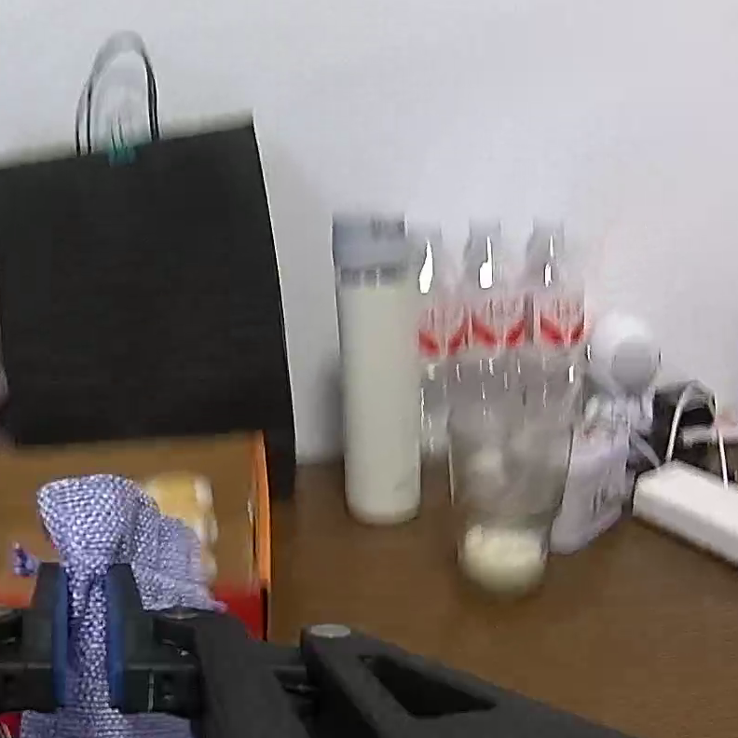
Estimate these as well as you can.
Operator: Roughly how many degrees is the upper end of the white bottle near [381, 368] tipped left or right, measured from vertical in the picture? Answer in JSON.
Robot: {"direction": "left", "degrees": 1}
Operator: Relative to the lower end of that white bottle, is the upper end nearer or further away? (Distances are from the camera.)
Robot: nearer
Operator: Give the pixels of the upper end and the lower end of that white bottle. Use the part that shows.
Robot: [373, 213] and [379, 524]
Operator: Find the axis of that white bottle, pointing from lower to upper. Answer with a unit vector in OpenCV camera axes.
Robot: x=-0.02, y=-0.98, z=-0.21
